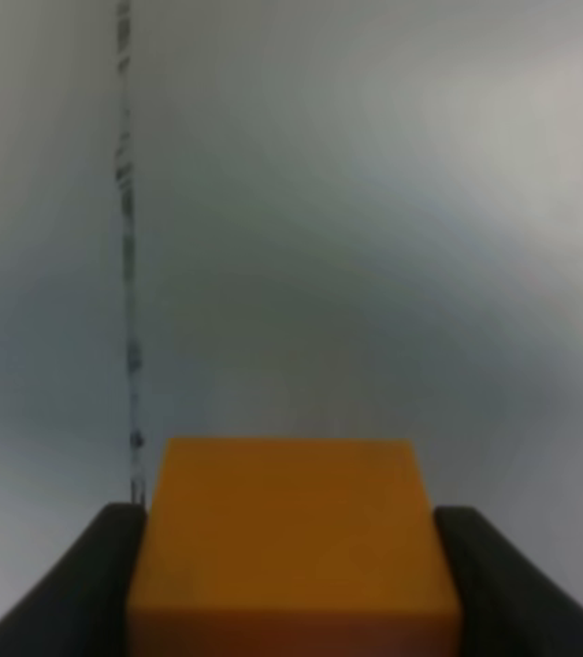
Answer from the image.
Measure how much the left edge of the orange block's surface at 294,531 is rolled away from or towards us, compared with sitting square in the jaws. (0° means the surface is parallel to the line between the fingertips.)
towards us by 3 degrees
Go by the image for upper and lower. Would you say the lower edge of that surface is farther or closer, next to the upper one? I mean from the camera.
closer
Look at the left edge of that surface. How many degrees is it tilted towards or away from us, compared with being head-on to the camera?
towards us by 5 degrees
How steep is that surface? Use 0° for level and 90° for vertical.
84 degrees
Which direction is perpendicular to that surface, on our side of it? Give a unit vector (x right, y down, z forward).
(0.05, -0.91, -0.41)
